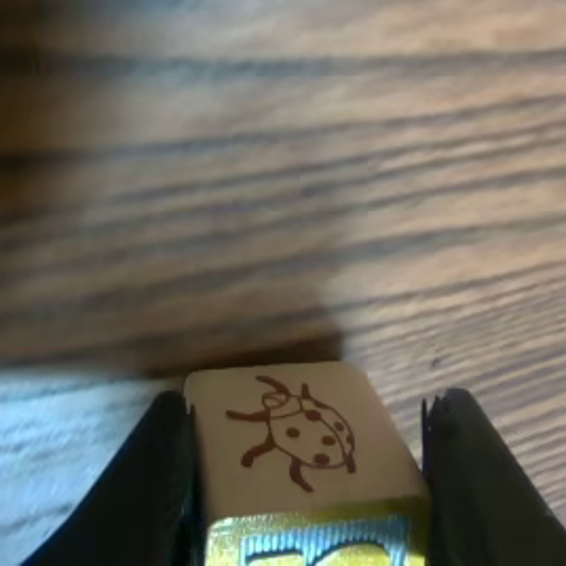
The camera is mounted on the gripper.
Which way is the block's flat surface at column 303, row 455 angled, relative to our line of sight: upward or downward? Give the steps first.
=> Normal (right, down, forward): (0.04, -0.92, -0.38)
Result: Upward
